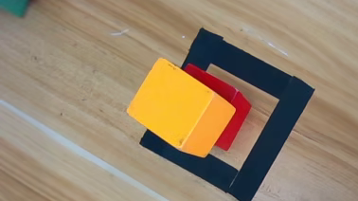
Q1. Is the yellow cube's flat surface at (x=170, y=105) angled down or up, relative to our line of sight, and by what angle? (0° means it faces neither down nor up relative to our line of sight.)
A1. Up by 14 degrees.

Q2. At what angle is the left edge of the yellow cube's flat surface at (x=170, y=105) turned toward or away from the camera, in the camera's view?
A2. Away from the camera by 32 degrees.

